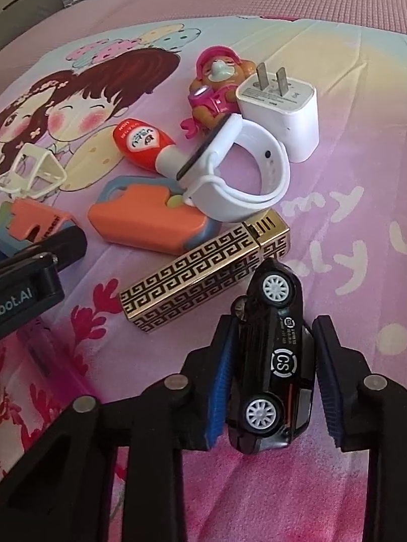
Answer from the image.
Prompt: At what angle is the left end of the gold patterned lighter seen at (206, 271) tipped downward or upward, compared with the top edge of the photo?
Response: 31° downward.

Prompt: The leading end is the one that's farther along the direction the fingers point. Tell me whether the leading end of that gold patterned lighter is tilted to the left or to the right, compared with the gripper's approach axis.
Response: To the right.

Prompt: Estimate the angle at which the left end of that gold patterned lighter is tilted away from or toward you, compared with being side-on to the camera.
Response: 0°.

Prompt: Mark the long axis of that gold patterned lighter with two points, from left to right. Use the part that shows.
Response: (127, 319) and (286, 222)

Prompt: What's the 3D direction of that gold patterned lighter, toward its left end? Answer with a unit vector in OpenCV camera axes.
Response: [-0.85, 0.52, 0.01]

